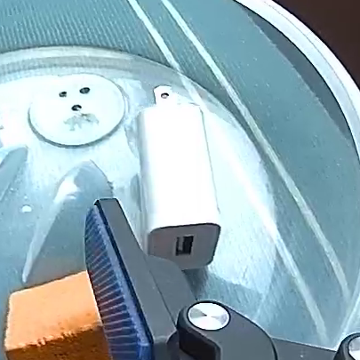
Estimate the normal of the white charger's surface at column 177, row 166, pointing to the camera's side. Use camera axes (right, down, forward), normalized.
x=0.03, y=-0.54, z=-0.84

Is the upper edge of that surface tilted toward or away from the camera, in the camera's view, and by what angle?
34° away from the camera

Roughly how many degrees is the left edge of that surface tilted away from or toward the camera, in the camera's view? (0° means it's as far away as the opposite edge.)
2° toward the camera

